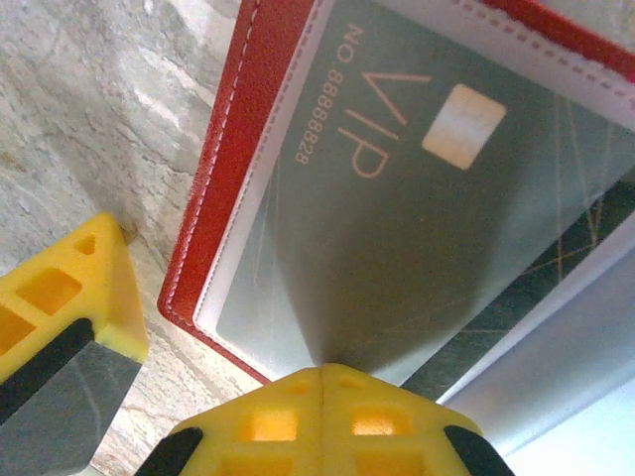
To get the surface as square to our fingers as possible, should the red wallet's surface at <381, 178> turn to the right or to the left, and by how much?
turn it right by 22°

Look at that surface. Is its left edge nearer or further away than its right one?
further away

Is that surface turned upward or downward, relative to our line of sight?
down

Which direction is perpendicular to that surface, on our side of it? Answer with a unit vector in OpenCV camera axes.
(-0.37, 0.40, -0.84)

